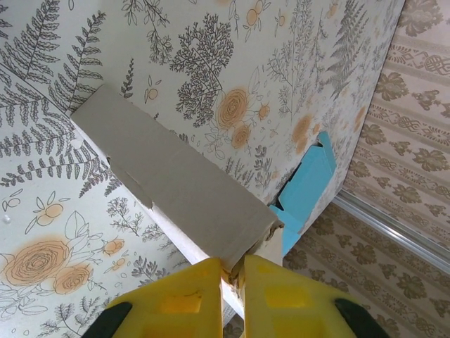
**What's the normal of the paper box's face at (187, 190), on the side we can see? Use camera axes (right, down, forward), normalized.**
x=-0.25, y=-0.46, z=-0.85

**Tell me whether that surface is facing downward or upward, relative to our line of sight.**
Upward

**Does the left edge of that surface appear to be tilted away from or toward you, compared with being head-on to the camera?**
Away from me

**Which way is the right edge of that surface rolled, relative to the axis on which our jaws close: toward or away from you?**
Toward me

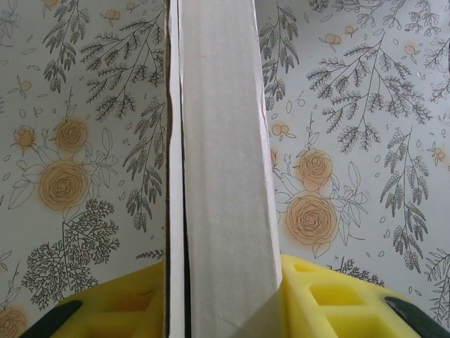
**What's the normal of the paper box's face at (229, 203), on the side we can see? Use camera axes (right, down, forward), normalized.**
x=0.06, y=-0.21, z=-0.98

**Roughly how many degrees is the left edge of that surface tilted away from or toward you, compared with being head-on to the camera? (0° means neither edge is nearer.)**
Toward me by 4°

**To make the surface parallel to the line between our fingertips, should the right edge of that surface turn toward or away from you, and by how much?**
Turn it toward me by 5°

